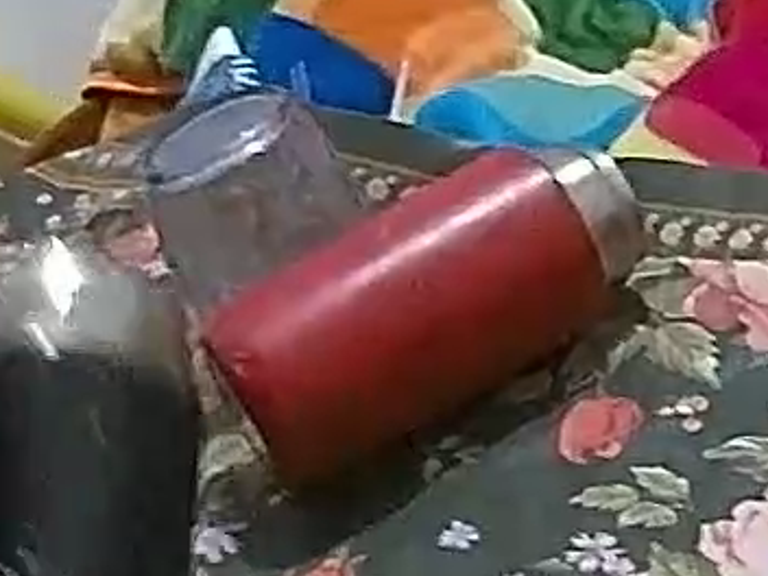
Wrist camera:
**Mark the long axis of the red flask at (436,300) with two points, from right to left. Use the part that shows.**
(632,188) and (244,420)

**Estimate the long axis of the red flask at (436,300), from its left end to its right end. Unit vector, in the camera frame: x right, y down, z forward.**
x=0.84, y=-0.49, z=0.22

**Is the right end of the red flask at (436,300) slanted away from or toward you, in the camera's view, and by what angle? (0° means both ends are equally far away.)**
Away from me by 15 degrees.

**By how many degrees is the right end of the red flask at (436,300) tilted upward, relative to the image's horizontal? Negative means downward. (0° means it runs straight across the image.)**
31

